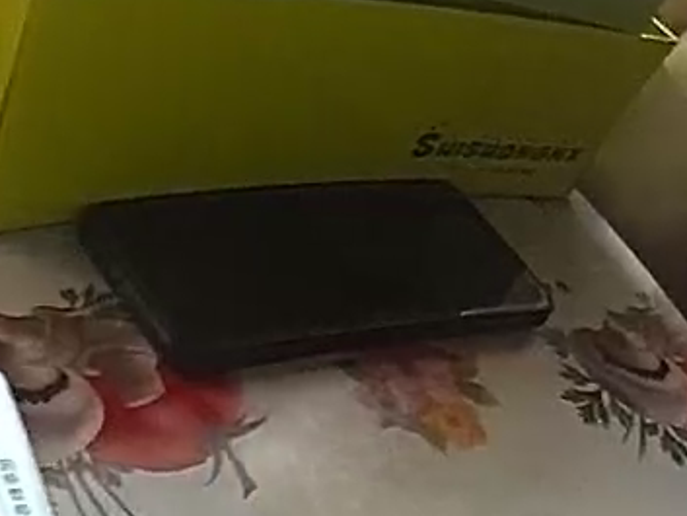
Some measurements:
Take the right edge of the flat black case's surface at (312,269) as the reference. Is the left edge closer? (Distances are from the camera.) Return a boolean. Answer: true
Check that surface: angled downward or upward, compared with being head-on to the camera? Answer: upward
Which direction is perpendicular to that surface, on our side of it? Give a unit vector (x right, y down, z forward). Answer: x=0.38, y=-0.72, z=-0.58
